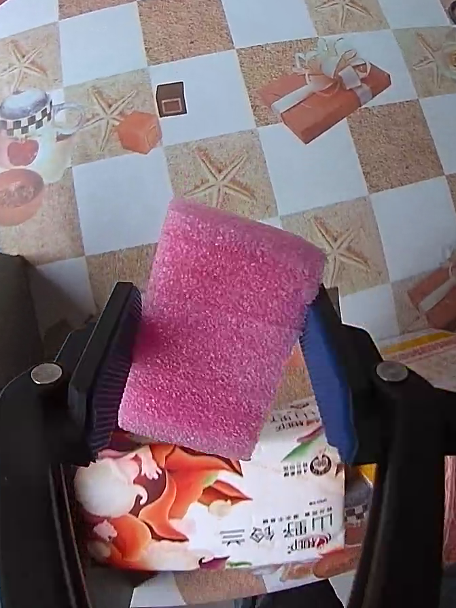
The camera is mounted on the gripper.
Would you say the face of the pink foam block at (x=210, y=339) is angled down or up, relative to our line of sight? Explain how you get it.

Normal (right, down, forward): [-0.01, 0.24, -0.97]
Result: Down

